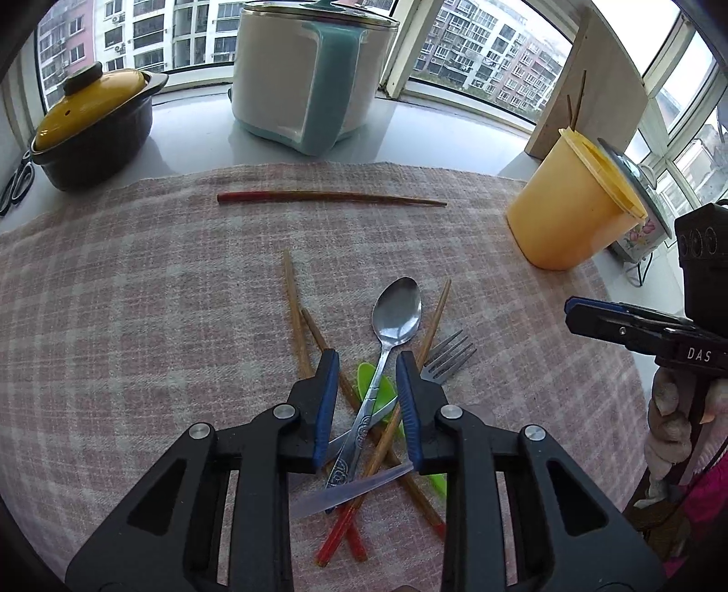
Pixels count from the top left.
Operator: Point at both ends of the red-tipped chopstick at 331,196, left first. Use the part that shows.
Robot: 217,198 and 446,204
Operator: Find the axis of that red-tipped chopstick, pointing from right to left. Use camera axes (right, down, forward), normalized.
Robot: [-0.94, 0.07, -0.34]
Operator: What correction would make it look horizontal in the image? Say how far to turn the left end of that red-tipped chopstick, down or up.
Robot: turn it down by 2 degrees
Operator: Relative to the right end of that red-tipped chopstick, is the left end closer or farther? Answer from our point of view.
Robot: closer
